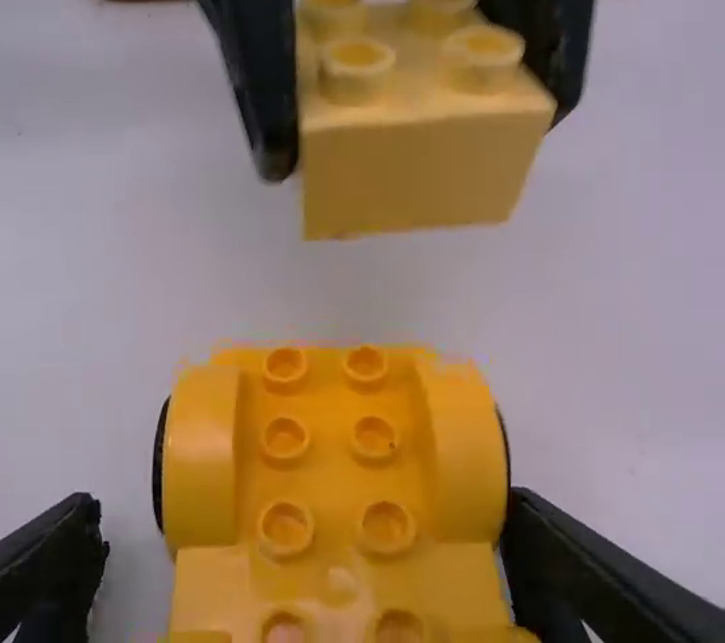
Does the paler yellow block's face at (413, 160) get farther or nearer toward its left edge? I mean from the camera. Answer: Nearer
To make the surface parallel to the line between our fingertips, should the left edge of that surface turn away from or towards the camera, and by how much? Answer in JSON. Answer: {"turn": "away", "degrees": 8}
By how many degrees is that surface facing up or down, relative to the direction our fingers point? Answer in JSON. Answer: {"direction": "down", "degrees": 19}
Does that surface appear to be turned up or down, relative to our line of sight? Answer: Down
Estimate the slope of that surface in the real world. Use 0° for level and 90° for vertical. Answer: 86°
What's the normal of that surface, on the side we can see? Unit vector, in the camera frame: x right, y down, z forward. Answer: (0.23, 0.69, -0.69)
